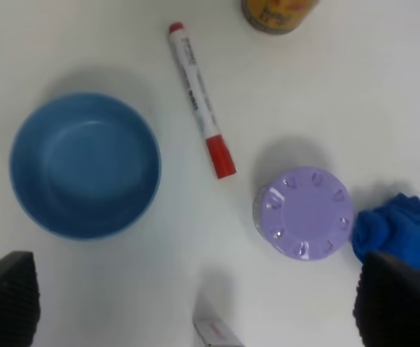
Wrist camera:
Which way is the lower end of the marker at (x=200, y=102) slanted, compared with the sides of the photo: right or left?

right

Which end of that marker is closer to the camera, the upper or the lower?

lower

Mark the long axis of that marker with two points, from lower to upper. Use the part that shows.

(x=227, y=176) and (x=172, y=24)

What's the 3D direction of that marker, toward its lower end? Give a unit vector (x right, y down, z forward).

[0.34, 0.93, -0.12]

